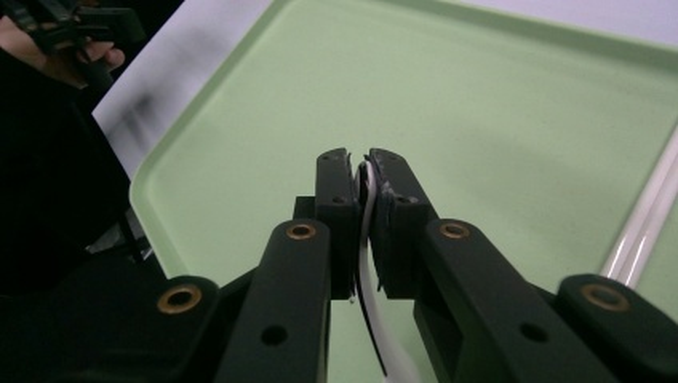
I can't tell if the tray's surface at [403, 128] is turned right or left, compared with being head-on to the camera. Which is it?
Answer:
left
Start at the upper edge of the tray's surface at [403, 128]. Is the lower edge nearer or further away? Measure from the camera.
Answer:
nearer
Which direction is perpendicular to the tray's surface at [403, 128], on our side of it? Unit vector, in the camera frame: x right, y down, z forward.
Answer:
x=-0.48, y=-0.37, z=-0.80
